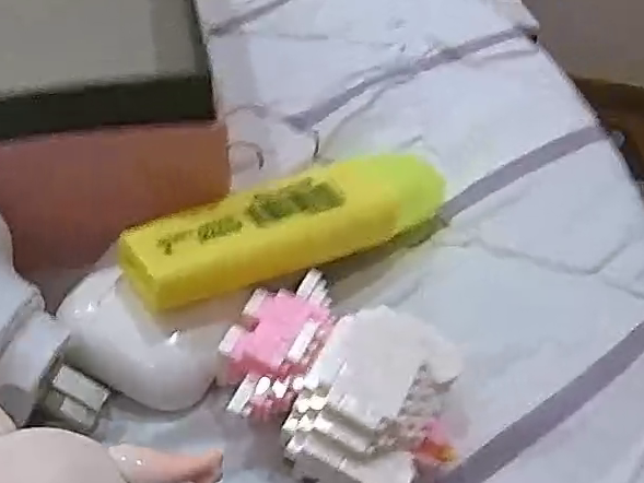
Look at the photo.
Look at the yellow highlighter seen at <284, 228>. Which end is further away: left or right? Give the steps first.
Ends: left <125, 280>; right <443, 178>
Axis, right to left (right, down, forward): [-0.78, 0.26, -0.57]
Result: Right
